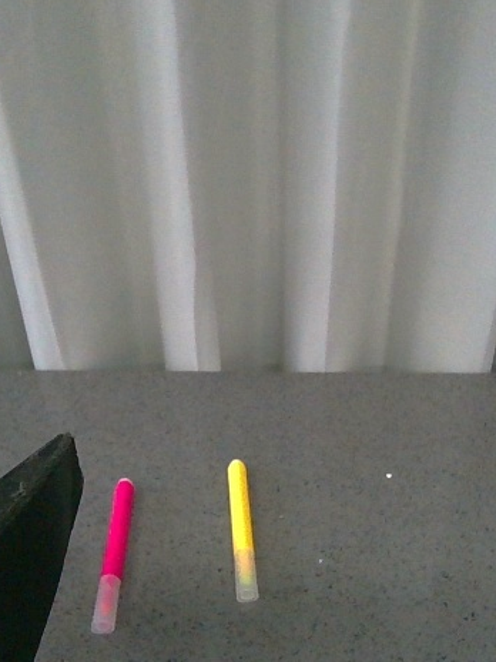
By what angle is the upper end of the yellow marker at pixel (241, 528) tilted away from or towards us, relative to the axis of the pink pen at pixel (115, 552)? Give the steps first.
Ends: upper (235, 460); lower (248, 601)
Axis, lower to upper (right, down, forward): [-0.09, -0.59, 0.80]
Other ends: upper (127, 478); lower (102, 633)
Other axis, lower to upper: [-0.05, -0.55, 0.84]
Result: towards by 3°

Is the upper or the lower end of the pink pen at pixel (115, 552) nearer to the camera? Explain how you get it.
Ends: upper (127, 478); lower (102, 633)
Axis, lower to upper (right, down, forward): [-0.05, -0.55, 0.84]
Result: lower

